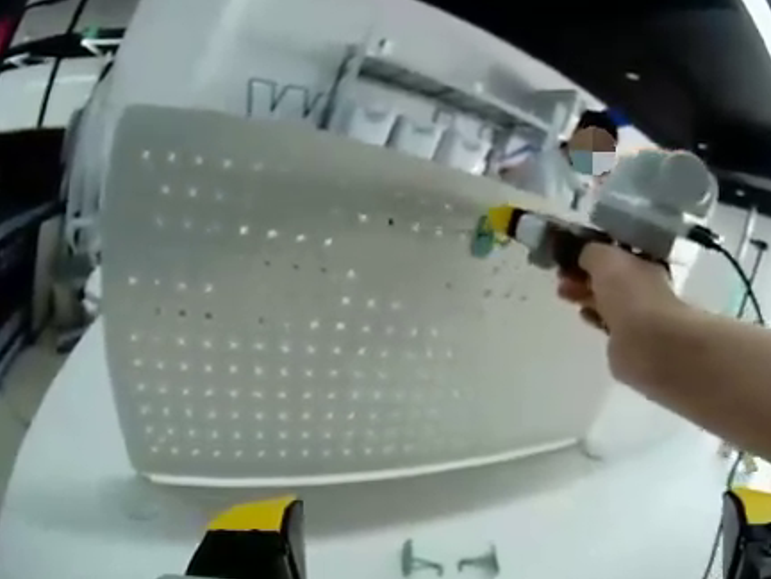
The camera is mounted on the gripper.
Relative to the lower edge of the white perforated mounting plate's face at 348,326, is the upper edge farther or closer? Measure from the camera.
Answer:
closer
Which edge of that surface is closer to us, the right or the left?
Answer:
the left edge
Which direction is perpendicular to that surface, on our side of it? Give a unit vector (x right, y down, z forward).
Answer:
[0.29, 0.33, -0.90]
